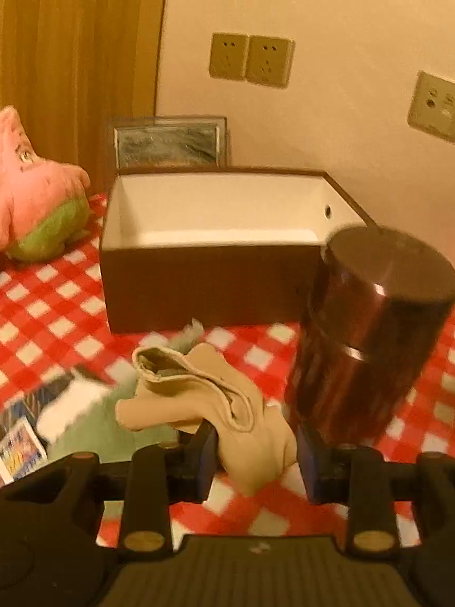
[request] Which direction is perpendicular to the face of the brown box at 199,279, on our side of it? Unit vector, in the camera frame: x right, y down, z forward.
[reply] x=0.18, y=0.64, z=-0.75
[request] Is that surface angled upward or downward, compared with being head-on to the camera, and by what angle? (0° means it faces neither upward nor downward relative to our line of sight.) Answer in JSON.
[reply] {"direction": "down", "degrees": 36}
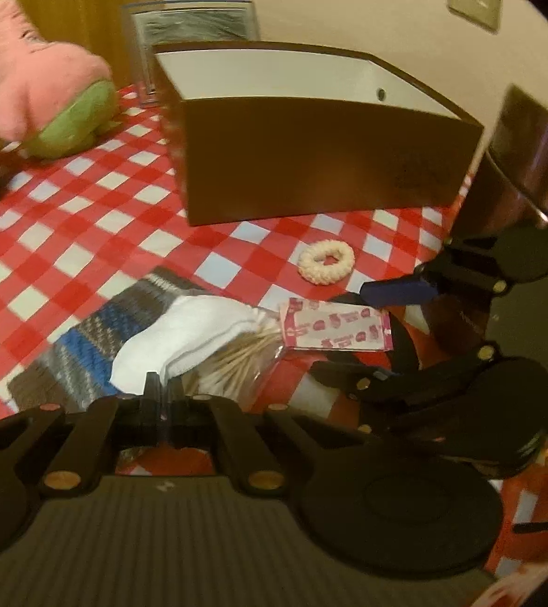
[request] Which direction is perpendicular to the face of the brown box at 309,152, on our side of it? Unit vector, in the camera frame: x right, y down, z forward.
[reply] x=0.30, y=0.80, z=-0.52
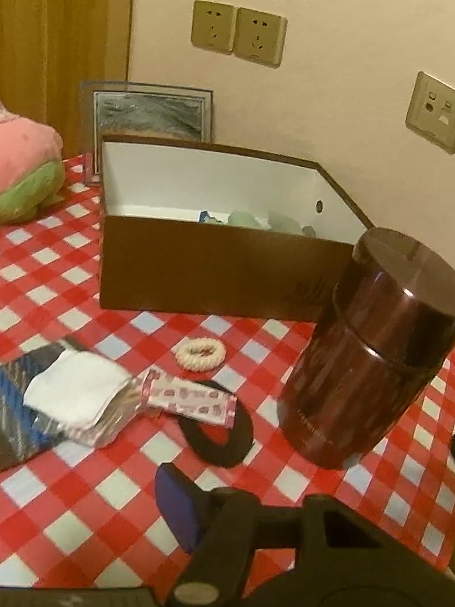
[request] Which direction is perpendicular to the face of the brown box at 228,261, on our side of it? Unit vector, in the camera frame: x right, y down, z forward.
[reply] x=0.20, y=0.68, z=-0.71
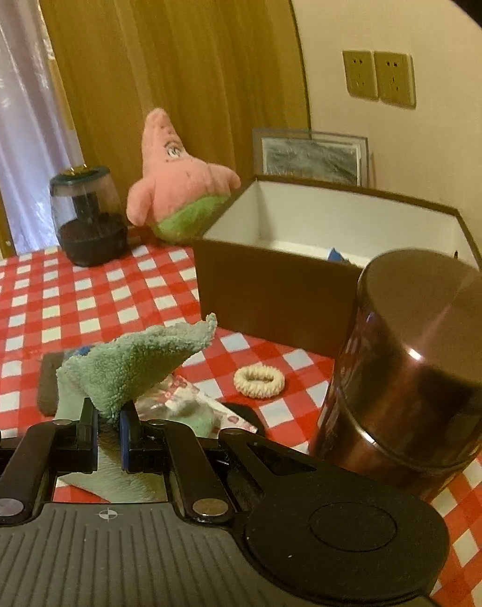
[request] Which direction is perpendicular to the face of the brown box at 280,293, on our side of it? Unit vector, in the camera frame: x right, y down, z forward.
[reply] x=-0.35, y=0.58, z=-0.73
